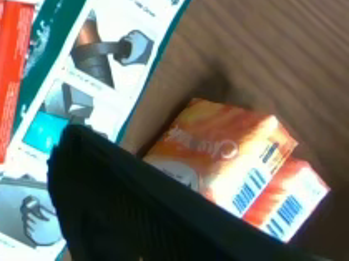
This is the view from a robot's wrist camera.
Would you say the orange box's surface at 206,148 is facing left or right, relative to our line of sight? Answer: Left.
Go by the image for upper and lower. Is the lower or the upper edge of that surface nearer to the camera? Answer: Lower.
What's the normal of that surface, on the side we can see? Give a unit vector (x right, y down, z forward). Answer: x=-0.46, y=-0.64, z=-0.62
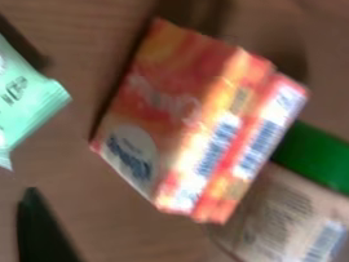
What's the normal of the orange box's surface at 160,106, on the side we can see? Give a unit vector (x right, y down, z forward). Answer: x=-0.56, y=-0.19, z=-0.81
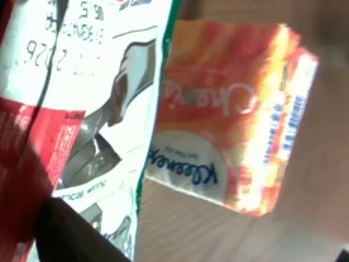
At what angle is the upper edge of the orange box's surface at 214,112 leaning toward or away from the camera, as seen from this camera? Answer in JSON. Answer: {"direction": "away", "degrees": 4}
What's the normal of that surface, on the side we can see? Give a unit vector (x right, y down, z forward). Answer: x=-0.41, y=-0.03, z=-0.91
